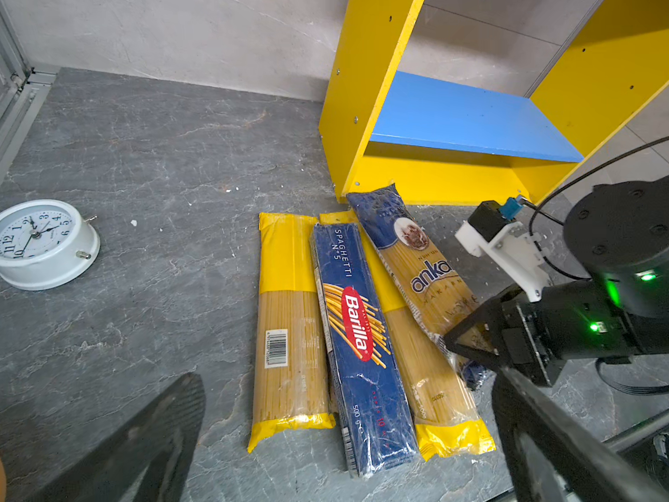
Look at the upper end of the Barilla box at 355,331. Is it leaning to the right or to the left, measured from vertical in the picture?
To the left
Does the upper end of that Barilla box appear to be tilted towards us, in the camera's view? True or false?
False
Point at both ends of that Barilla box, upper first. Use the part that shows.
331,221 and 385,471
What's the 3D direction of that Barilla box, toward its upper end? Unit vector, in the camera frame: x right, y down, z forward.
[-0.20, -0.86, 0.48]
